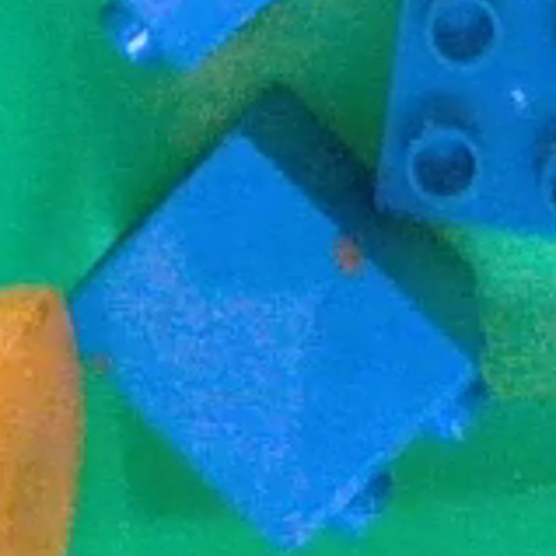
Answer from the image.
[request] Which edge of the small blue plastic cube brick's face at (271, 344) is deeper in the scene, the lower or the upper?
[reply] lower
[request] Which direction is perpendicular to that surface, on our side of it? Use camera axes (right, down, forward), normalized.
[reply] [-0.12, 0.32, -0.94]
